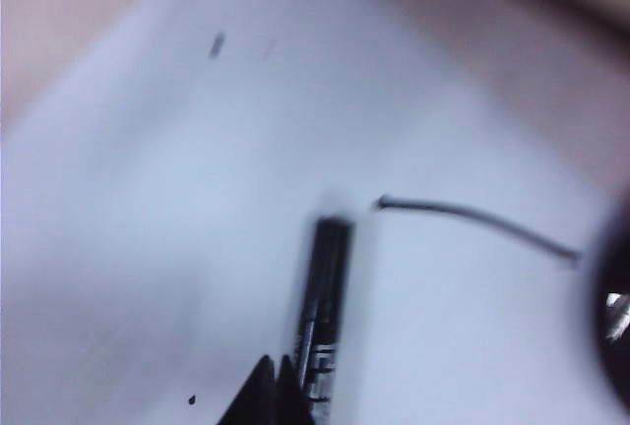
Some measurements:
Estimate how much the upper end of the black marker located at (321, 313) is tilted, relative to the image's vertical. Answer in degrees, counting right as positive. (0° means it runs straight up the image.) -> 7
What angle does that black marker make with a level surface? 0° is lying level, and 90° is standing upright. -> 1°
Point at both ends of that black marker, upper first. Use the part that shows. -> (333, 217) and (308, 423)
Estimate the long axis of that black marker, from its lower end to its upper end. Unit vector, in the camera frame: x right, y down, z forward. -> (0.12, -0.99, 0.02)
